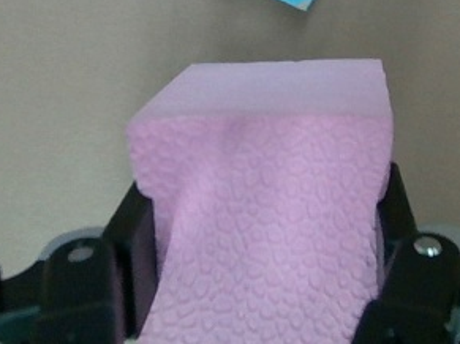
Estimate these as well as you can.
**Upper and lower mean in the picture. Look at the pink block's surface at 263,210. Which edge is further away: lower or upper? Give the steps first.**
Normal (right, down, forward): x=-0.17, y=0.19, z=-0.97
Result: lower

